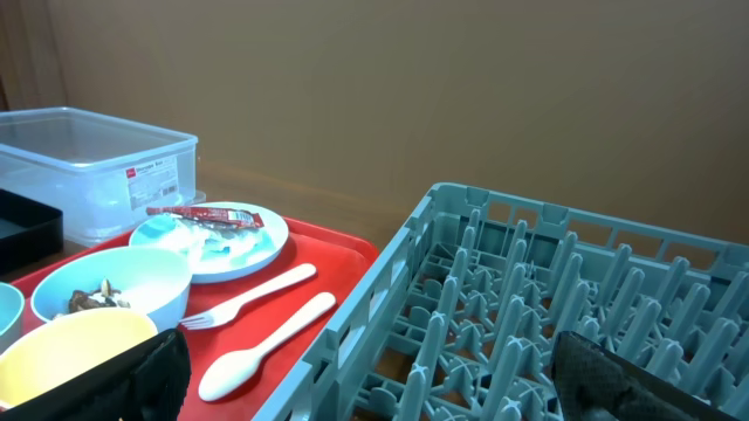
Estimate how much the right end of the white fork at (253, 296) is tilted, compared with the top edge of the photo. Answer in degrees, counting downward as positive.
-27
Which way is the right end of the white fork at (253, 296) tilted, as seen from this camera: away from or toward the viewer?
away
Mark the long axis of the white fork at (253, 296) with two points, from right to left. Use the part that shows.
(314, 265) and (184, 331)
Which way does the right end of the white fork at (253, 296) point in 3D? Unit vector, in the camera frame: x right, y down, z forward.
[0.62, -0.27, 0.73]
